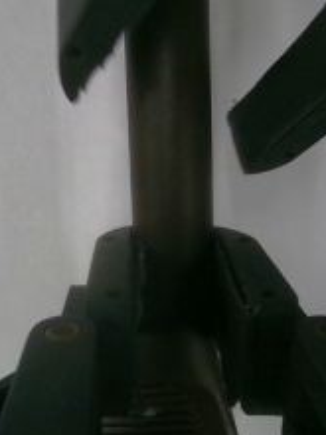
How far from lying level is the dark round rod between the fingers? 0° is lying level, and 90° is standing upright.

2°

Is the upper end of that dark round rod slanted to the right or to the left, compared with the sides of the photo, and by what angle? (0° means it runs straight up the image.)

Left by 3°

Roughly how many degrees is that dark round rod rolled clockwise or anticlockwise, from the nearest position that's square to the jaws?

Anticlockwise by 4°

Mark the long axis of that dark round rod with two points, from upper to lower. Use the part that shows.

(x=162, y=2) and (x=176, y=266)

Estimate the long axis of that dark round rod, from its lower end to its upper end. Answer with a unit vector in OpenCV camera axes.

(-0.06, -0.99, -0.11)

